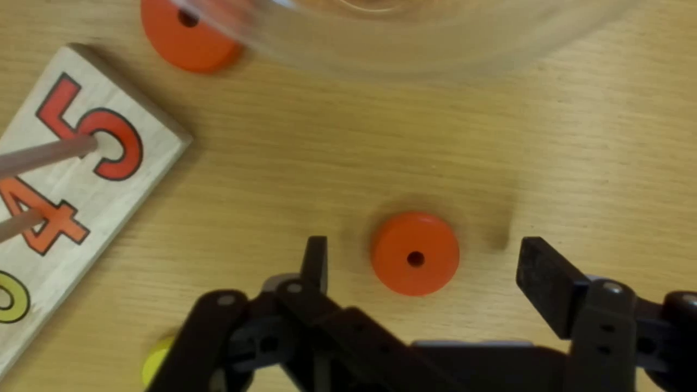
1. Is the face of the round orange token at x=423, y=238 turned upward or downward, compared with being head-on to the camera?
down
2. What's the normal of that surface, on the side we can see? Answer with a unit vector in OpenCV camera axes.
(-0.02, 0.24, -0.97)
